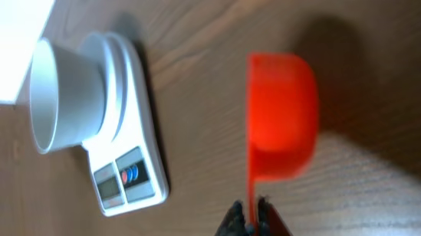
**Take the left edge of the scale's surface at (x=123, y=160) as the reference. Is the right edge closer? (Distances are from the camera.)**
Yep

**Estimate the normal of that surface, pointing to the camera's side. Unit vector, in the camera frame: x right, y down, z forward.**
[-0.70, 0.06, -0.71]

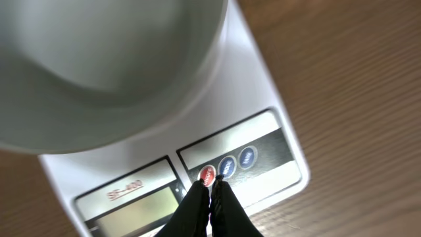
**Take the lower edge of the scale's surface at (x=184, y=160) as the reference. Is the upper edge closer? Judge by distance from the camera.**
Yep

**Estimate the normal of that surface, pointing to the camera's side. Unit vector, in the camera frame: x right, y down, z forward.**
[0.05, 0.09, -0.99]

